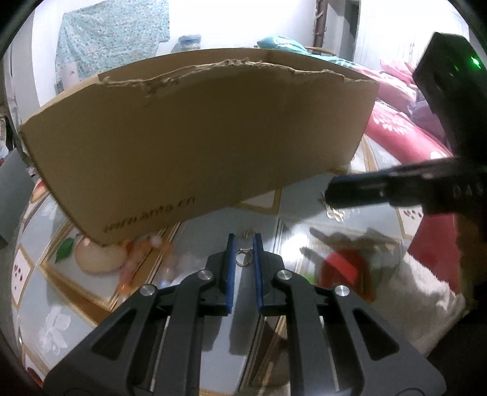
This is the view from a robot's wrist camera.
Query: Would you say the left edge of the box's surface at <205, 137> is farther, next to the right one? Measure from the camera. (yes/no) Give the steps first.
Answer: Normal (right, down, forward): x=0.45, y=0.69, z=-0.56
Result: No.
